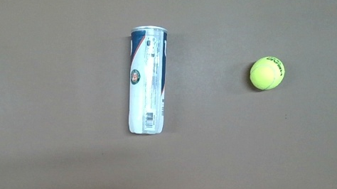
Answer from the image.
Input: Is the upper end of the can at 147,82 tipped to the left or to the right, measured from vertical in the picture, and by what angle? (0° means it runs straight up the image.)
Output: 4 degrees right
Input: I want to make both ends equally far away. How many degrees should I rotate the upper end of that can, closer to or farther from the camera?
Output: turn it 5 degrees closer to the camera
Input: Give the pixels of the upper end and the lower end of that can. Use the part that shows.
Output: 151,25 and 143,134
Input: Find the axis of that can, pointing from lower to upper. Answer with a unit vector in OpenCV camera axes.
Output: (0.08, -1.00, 0.05)
